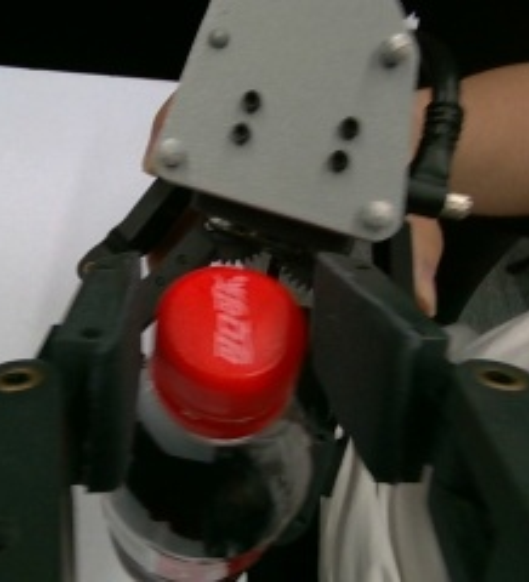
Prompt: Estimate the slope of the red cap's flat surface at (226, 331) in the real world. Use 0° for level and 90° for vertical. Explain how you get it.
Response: Normal (right, down, forward): [0.18, -0.58, -0.80]
Up: [0.21, -0.57, -0.79]
Result: 2°

